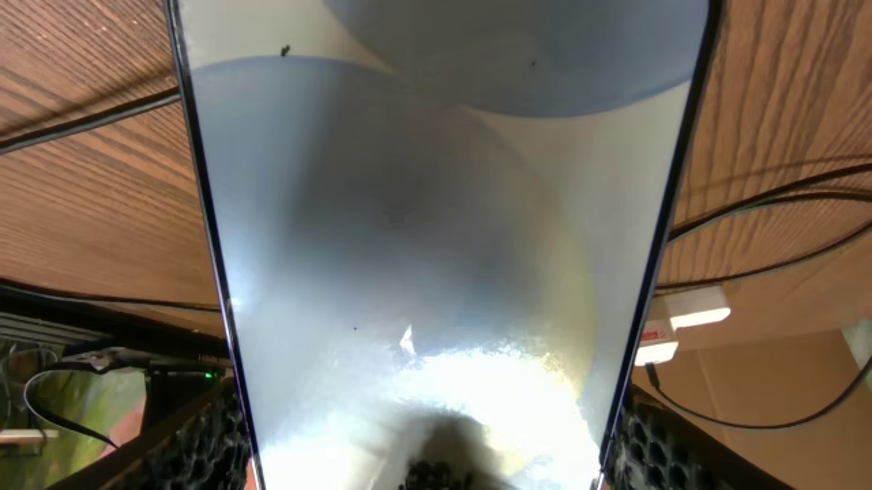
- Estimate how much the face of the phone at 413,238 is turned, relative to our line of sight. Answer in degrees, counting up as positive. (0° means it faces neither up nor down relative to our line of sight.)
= -21
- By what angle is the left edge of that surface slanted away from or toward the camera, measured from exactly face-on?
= away from the camera by 5°
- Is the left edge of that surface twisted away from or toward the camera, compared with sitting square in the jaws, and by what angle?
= away from the camera by 2°
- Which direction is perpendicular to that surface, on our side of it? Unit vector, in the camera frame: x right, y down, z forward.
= (-0.03, 0.37, -0.93)
